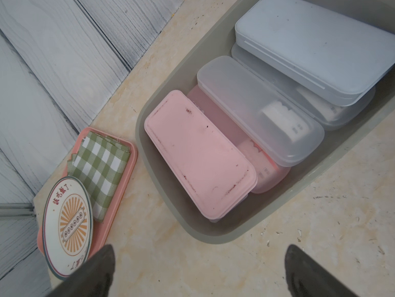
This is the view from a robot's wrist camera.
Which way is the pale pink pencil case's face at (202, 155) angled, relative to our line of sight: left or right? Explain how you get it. Normal (right, down, forward): (-0.34, -0.29, -0.90)
Result: left
